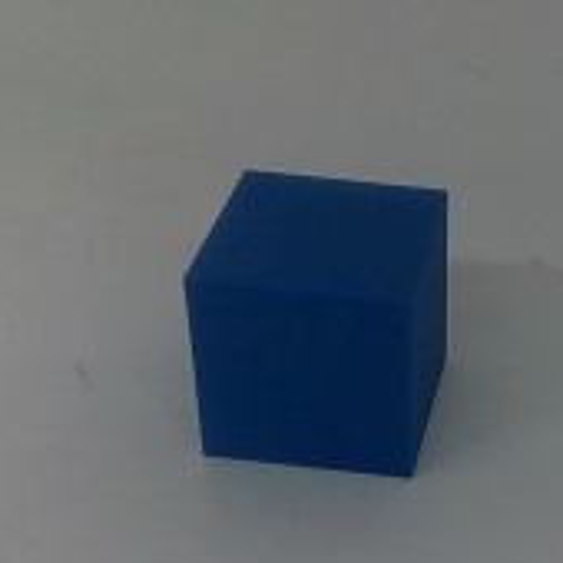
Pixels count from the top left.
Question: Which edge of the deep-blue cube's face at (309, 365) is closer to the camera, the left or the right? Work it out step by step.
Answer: Normal (right, down, forward): [-0.20, 0.58, -0.79]
Result: right

